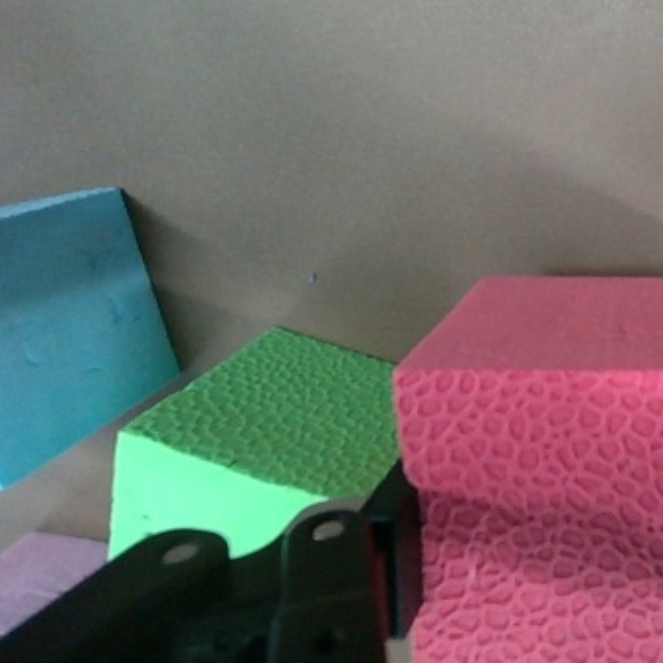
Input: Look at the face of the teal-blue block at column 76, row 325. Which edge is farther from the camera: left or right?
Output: right
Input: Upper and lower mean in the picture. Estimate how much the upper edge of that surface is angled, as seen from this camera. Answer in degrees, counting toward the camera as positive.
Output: -6
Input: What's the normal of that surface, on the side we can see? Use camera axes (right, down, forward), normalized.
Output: x=0.84, y=-0.09, z=-0.54
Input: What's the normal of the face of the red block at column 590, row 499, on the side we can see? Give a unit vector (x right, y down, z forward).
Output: x=-0.39, y=0.31, z=-0.87
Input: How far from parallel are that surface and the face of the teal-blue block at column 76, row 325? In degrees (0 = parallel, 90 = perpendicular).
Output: 83 degrees
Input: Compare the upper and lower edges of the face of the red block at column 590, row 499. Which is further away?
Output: lower
